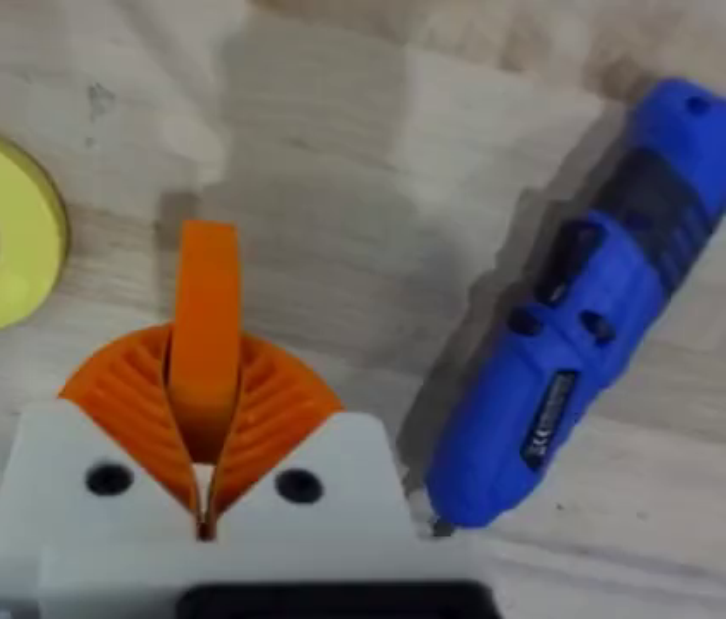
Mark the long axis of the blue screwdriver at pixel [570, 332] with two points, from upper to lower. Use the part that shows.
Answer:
[724, 89] and [441, 537]
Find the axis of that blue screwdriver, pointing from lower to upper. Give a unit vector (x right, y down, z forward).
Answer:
x=0.39, y=-0.87, z=-0.31
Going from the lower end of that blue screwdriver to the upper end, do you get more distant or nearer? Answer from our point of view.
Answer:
nearer
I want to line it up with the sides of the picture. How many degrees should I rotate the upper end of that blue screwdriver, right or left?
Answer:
turn it 32° left
